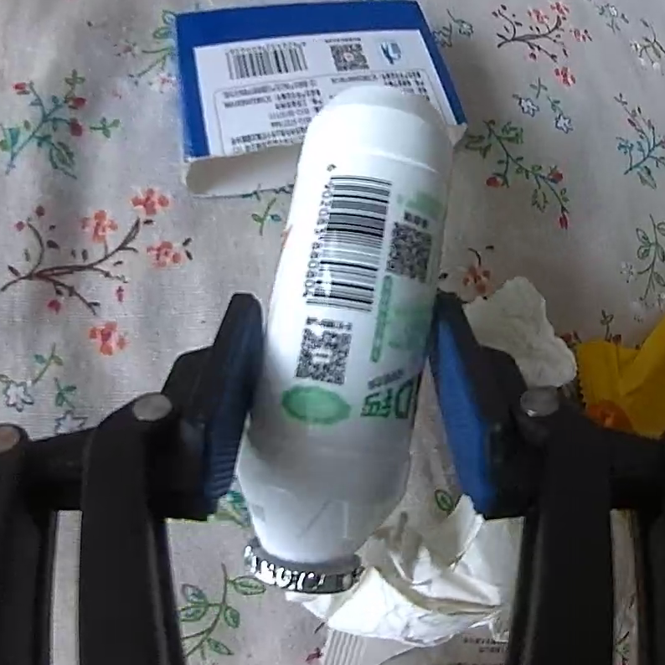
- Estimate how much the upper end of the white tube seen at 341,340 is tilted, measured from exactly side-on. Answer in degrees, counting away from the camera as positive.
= 4
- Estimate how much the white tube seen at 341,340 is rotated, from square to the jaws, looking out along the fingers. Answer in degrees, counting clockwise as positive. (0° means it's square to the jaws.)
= 11
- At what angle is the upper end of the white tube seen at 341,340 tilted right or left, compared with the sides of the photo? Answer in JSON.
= {"direction": "right", "degrees": 9}
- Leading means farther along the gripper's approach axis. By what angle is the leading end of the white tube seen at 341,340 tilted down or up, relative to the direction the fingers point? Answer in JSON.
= {"direction": "up", "degrees": 54}
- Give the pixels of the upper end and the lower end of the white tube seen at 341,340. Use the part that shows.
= 381,86 and 298,589
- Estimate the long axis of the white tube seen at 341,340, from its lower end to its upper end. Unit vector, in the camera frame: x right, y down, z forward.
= (0.16, -0.98, 0.07)
